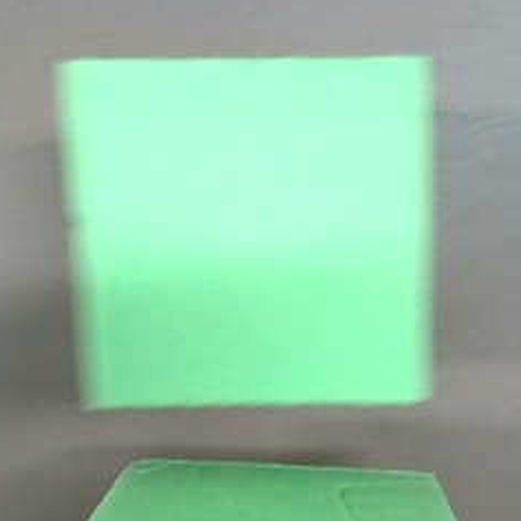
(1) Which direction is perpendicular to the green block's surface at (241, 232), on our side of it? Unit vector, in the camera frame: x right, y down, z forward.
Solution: (-0.06, 0.07, -1.00)
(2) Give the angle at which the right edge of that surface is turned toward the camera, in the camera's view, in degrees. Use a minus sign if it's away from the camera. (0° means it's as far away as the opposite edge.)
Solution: 5
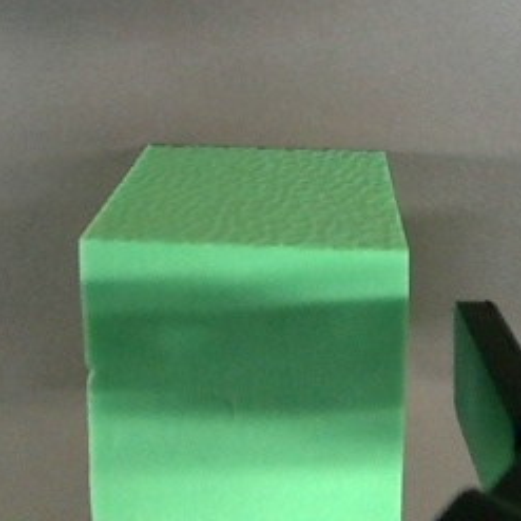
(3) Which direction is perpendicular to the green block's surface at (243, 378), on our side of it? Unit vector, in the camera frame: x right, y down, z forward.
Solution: (-0.09, 0.42, -0.91)
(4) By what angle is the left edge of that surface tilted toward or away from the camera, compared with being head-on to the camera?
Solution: 7° away
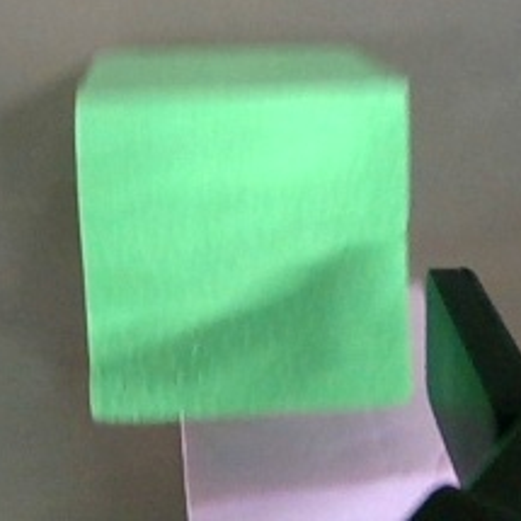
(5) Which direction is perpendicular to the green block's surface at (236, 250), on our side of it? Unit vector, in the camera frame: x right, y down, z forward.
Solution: (0.10, 0.41, -0.90)
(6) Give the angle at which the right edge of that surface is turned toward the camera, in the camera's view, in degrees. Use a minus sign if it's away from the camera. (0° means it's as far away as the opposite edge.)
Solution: -5
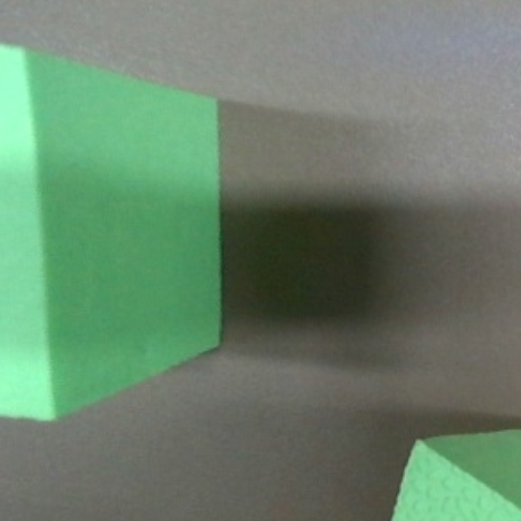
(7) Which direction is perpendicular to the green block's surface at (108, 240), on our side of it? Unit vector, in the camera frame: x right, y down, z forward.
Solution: (0.91, 0.09, -0.41)
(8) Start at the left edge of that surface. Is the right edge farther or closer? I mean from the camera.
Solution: farther
